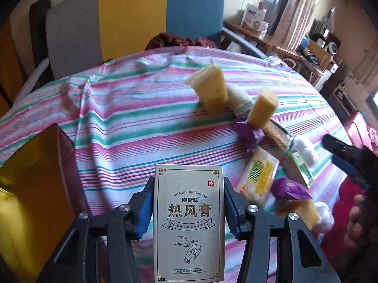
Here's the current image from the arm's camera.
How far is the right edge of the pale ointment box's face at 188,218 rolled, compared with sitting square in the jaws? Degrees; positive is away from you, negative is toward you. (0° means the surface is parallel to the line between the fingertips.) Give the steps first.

Normal (right, down, forward): (0.02, -0.51, -0.86)
Line between the fingertips: (1.00, 0.01, 0.02)
Result: 0

